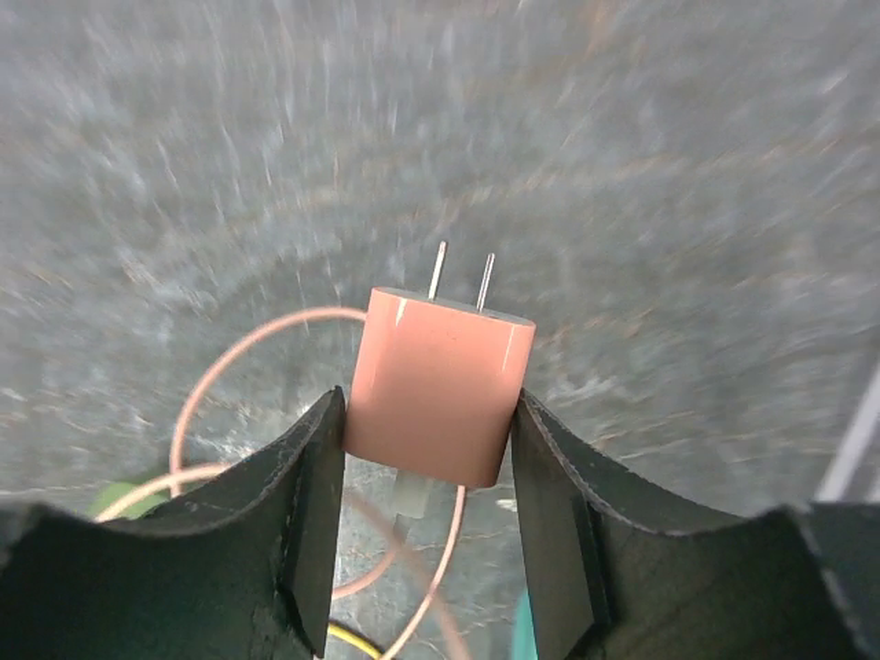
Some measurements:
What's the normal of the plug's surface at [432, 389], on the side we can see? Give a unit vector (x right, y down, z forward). [-0.03, 0.08, -1.00]
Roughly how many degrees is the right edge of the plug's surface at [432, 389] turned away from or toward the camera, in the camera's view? 3 deg toward
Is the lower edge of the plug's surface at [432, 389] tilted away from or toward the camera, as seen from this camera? Away
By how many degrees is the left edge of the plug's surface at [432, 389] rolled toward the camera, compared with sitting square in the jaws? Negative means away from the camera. -2
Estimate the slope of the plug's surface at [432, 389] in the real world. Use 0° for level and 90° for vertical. 10 deg
